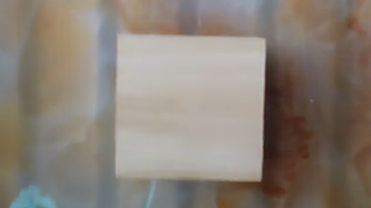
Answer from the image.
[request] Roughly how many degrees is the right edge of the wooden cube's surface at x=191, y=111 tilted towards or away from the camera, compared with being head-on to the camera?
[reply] 5 deg towards
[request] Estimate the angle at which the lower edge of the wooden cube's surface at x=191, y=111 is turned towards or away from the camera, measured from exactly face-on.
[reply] 4 deg away
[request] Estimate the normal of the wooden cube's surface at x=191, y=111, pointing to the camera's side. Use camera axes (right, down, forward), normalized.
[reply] (-0.09, 0.06, -0.99)
